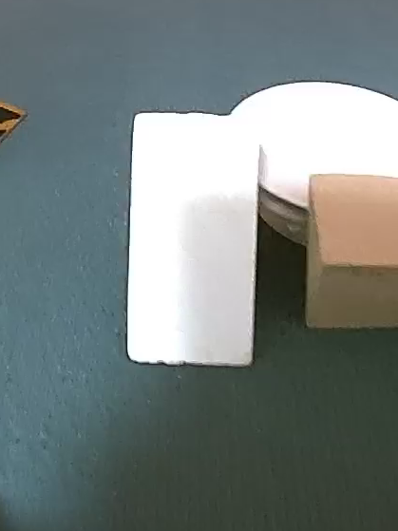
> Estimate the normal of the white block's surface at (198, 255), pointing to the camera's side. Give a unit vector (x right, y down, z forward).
x=-0.05, y=0.07, z=-1.00
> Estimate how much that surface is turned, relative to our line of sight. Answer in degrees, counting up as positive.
-3
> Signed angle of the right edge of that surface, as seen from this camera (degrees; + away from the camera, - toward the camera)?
-3
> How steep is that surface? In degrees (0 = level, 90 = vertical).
48 deg
